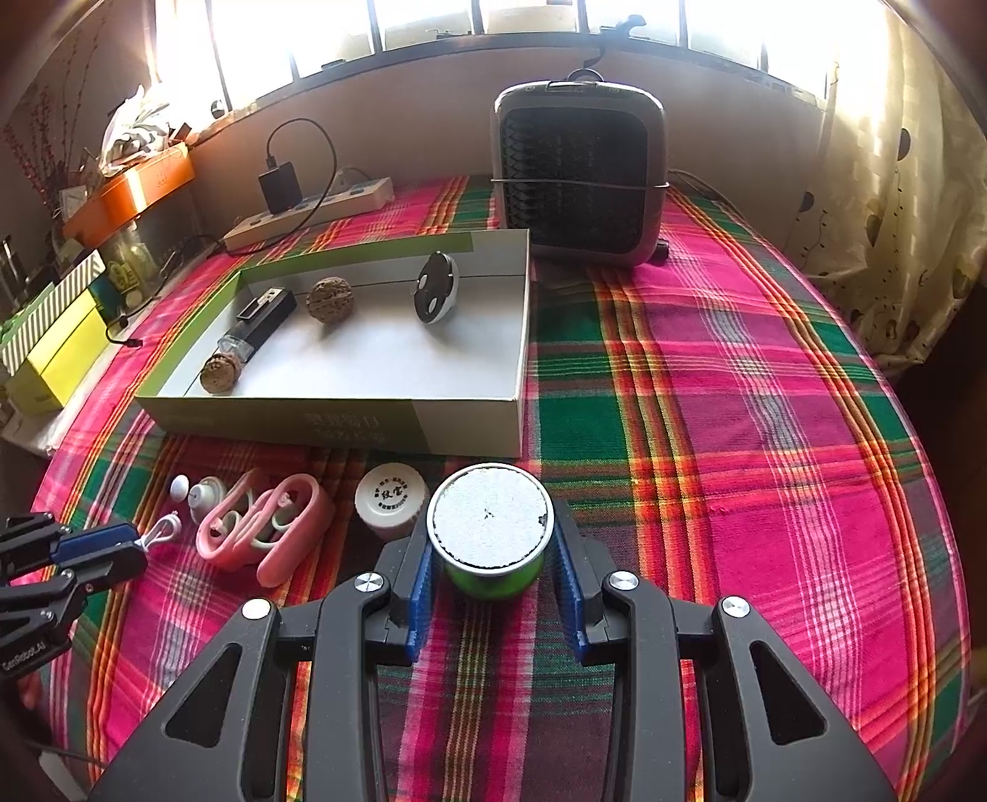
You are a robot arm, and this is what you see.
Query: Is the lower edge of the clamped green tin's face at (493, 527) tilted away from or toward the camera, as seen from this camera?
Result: toward the camera
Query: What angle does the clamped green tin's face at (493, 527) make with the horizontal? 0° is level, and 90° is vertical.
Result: 4°
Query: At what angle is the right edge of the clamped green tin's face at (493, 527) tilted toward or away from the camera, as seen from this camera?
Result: 1° toward the camera
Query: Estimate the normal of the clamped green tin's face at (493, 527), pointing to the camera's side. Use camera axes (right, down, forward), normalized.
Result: x=-0.02, y=-0.68, z=-0.73
